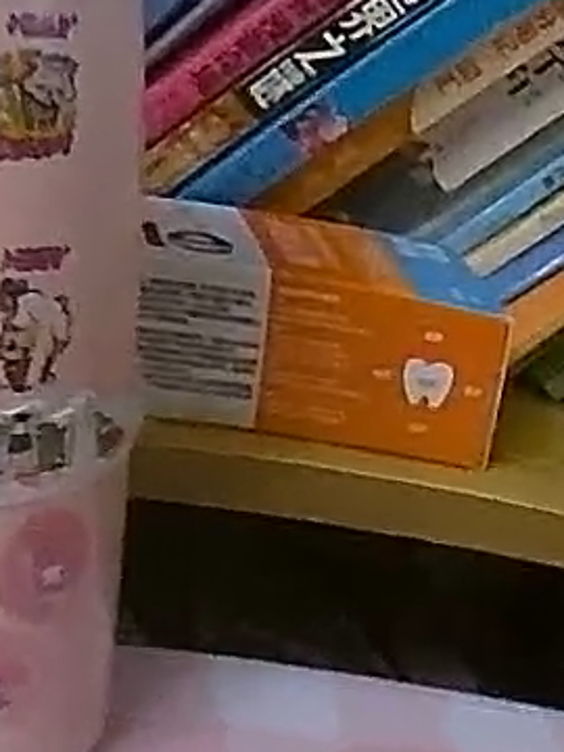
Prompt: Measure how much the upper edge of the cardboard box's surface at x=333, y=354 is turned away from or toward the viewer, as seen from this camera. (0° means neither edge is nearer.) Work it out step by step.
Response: Normal (right, down, forward): [0.19, 0.11, -0.98]
Result: toward by 6 degrees

